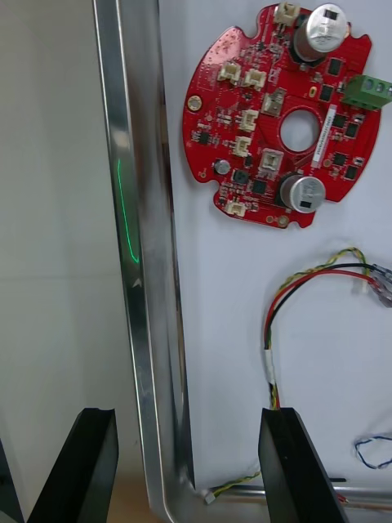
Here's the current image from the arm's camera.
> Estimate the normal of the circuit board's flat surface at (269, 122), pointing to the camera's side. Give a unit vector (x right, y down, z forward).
[0.07, 0.31, -0.95]
